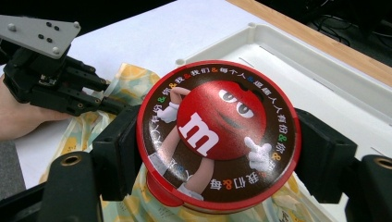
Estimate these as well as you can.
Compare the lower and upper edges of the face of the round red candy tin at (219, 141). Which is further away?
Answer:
upper
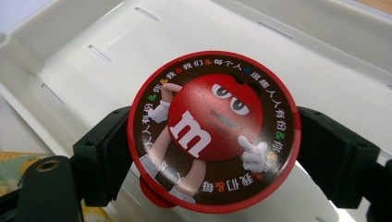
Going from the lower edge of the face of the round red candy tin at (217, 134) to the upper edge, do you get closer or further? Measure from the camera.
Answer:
further
